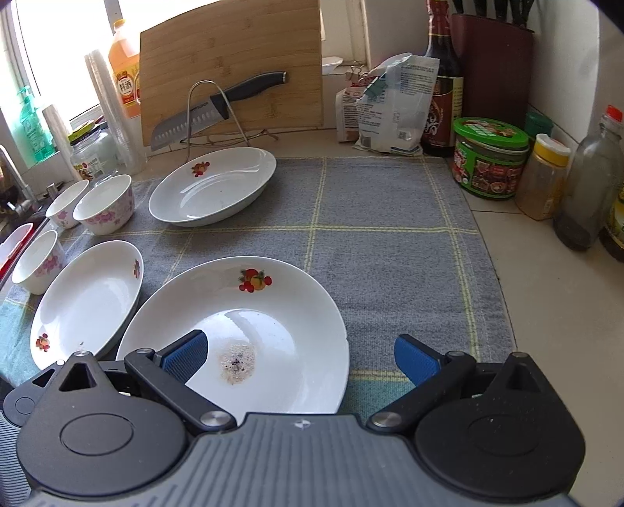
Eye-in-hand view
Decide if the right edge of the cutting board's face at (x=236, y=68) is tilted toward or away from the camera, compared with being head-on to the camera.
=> Toward the camera.
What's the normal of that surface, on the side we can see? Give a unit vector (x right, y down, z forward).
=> [-0.25, 0.39, -0.88]
